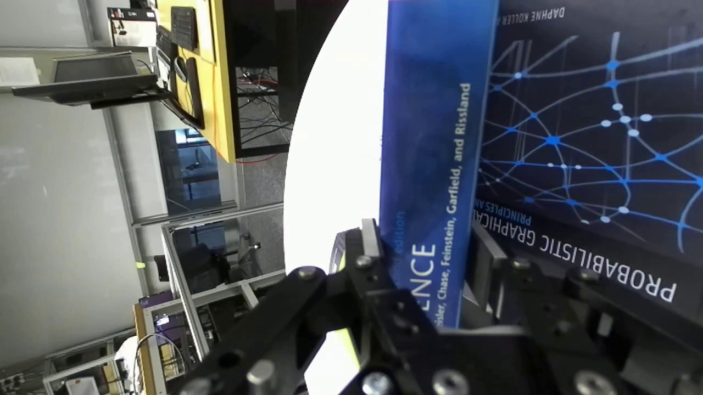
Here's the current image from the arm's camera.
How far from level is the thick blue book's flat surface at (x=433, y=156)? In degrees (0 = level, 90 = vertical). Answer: 57°
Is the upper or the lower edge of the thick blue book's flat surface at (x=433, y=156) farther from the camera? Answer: The lower edge
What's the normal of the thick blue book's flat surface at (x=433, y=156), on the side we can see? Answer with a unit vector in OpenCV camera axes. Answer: [-0.05, 0.28, -0.96]
